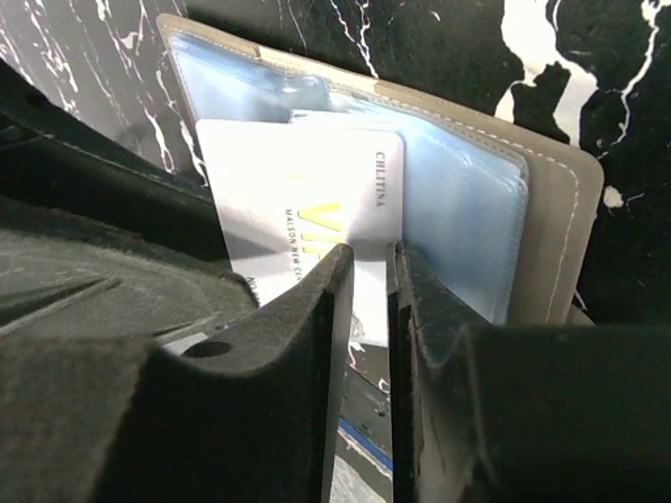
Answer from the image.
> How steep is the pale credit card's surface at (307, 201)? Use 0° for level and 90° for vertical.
34 degrees
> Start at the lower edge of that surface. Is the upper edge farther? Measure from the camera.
no
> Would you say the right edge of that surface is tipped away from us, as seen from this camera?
no
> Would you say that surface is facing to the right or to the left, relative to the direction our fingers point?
to the left
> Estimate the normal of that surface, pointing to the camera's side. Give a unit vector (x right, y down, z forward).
[-0.21, 0.67, -0.72]
